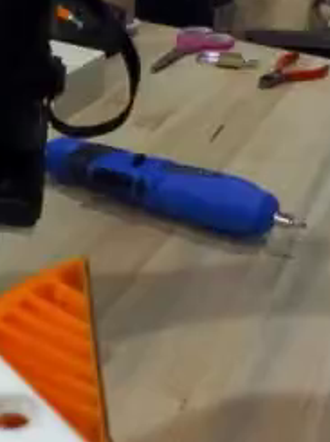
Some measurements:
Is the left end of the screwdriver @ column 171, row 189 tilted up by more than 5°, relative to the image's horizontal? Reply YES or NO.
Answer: YES
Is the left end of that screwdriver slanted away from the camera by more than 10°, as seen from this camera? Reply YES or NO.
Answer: YES
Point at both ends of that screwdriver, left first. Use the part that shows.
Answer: column 46, row 151 and column 302, row 230
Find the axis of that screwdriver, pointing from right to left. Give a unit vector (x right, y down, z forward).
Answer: x=-0.90, y=-0.30, z=0.32
